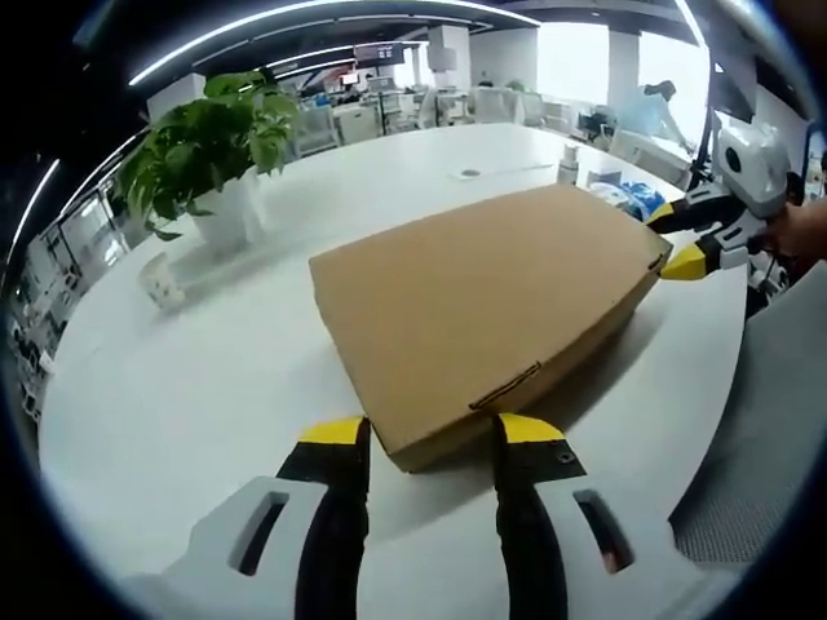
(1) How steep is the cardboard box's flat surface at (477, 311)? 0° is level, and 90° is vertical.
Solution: 0°
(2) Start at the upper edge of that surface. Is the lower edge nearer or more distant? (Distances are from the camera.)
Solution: nearer
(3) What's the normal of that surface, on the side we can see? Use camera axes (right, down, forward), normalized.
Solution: [-0.10, -0.67, -0.74]
